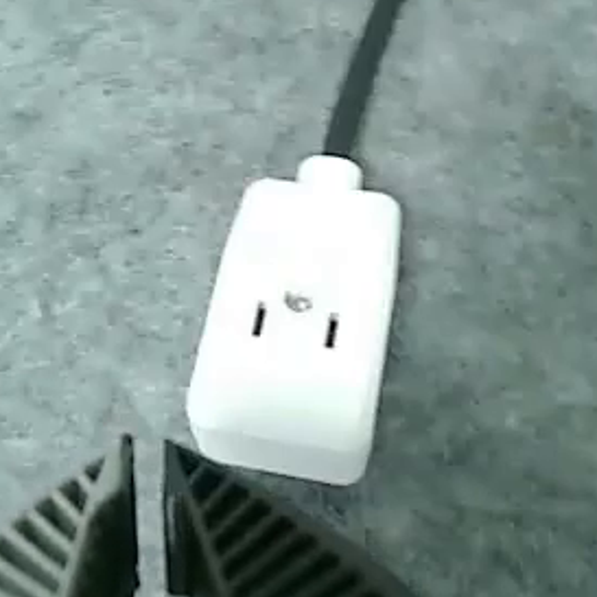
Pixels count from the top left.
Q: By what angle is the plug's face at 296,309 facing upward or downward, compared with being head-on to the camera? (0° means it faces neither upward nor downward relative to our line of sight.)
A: Upward by 27 degrees
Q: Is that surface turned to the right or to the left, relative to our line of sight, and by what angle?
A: To the left by 1 degree
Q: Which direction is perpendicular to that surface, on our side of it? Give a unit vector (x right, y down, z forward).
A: [-0.02, -0.47, -0.88]
